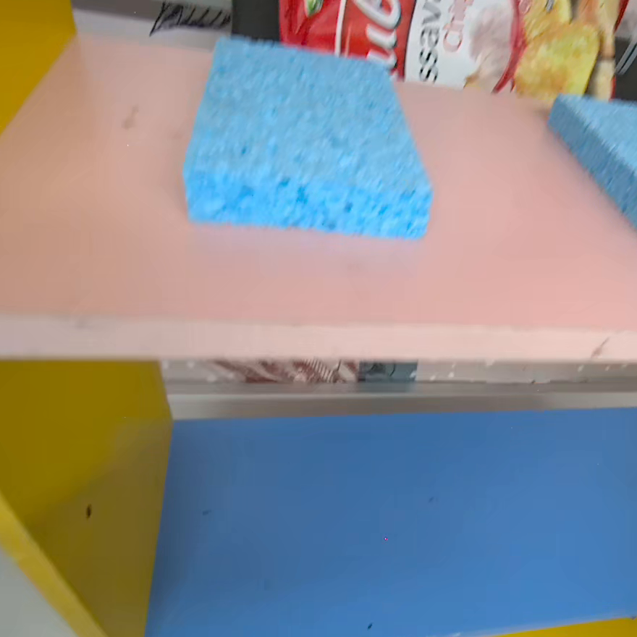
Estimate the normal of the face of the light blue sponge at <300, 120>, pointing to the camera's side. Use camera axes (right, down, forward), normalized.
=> [0.06, -0.78, -0.63]
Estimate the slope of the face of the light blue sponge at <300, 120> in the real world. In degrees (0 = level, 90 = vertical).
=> 1 degree
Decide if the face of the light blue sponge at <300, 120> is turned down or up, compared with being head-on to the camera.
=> up
